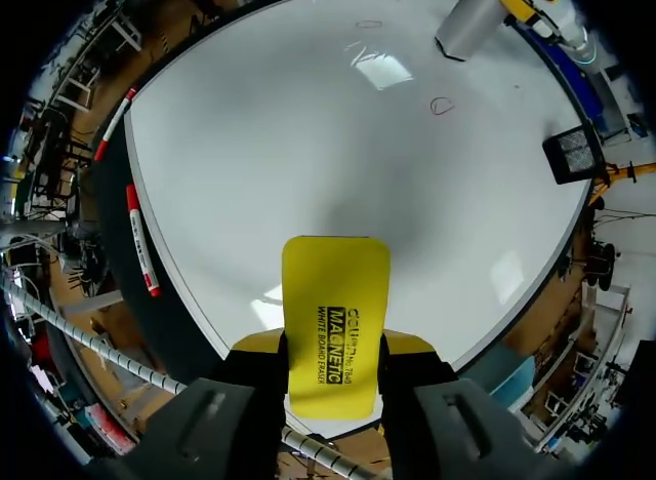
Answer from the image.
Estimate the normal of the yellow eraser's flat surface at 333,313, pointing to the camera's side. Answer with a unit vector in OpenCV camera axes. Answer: x=-0.01, y=-0.06, z=-1.00
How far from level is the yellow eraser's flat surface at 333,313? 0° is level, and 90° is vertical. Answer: 5 degrees.
